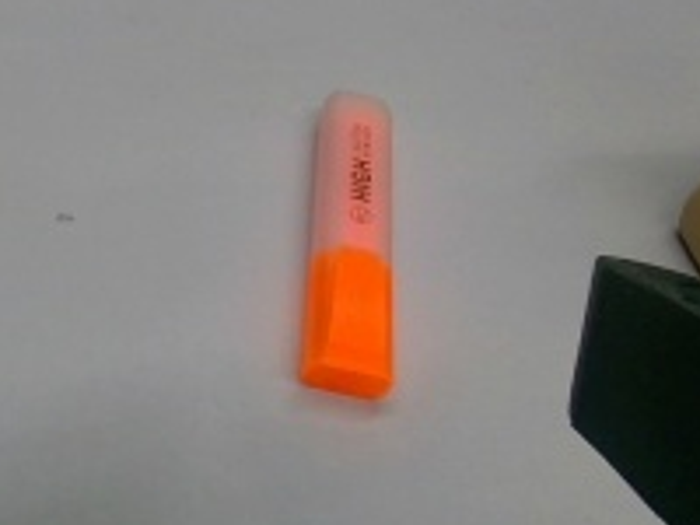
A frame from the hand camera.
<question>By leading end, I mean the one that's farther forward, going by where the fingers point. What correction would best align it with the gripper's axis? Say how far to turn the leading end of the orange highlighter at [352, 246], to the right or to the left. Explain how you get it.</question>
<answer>Ends: upper [354, 92]; lower [349, 396]
Axis, lower to upper (right, down, forward): (0.01, -0.75, 0.66)
Fingers: (-0.15, -0.27, 0.95)
Result: Turn it 8 degrees left.</answer>
